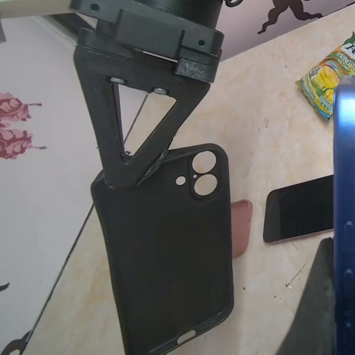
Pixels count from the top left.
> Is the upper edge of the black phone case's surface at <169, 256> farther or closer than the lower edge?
closer
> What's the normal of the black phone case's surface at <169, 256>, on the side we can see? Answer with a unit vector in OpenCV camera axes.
x=0.08, y=0.39, z=-0.92
